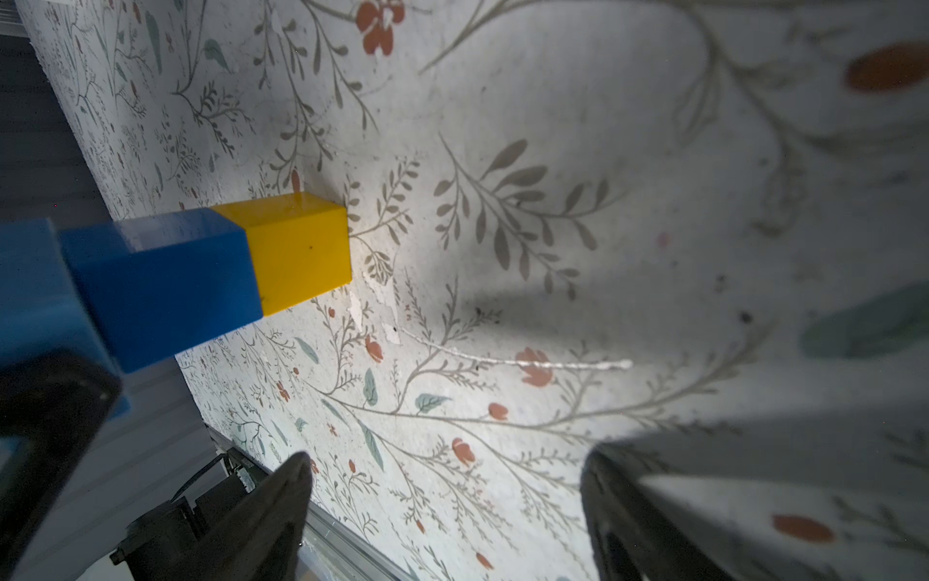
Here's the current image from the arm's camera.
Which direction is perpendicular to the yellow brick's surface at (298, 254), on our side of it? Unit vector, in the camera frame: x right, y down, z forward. (0.78, 0.34, -0.52)
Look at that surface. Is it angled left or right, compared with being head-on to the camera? right
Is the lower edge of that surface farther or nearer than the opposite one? farther
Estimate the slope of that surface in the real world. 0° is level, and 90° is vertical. 88 degrees
